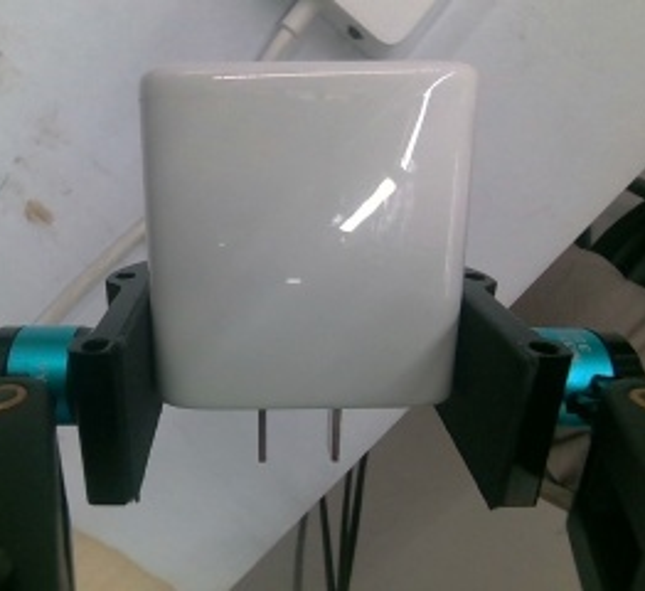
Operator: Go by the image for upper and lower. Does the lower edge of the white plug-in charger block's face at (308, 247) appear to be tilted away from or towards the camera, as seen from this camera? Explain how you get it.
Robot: Normal (right, down, forward): (0.12, 0.24, -0.96)
Result: Away from the camera.
